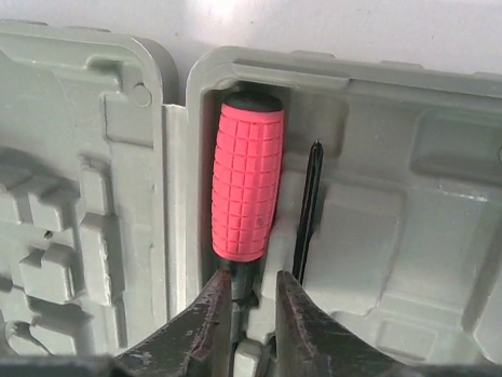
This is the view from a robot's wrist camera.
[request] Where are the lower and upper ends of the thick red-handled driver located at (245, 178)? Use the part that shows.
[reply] (240, 261) and (250, 92)
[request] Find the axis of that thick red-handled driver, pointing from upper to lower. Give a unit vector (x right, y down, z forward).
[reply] [-0.07, 0.94, 0.34]
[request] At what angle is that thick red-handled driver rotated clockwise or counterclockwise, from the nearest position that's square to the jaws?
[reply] clockwise by 4 deg
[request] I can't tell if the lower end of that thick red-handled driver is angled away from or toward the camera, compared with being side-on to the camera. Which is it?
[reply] away from the camera
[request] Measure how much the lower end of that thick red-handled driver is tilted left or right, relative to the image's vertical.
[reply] left by 4 deg
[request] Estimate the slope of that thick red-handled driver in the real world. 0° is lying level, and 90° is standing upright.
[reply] 3 deg
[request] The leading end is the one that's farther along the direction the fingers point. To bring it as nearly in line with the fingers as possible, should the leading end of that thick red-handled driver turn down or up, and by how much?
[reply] turn it down by 65 deg
